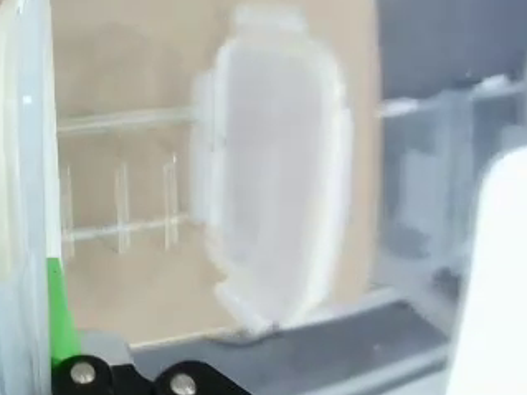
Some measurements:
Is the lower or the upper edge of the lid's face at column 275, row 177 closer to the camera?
the upper edge

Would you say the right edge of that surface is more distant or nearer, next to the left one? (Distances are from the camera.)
nearer

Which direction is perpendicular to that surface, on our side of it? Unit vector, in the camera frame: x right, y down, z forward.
x=-0.84, y=0.12, z=-0.53

